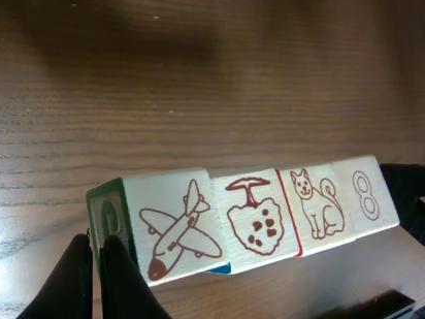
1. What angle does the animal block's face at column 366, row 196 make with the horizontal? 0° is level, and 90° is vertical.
33 deg
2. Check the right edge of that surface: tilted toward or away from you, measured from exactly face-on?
away from me
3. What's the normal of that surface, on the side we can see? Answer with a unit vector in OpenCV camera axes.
[0.53, -0.21, -0.82]
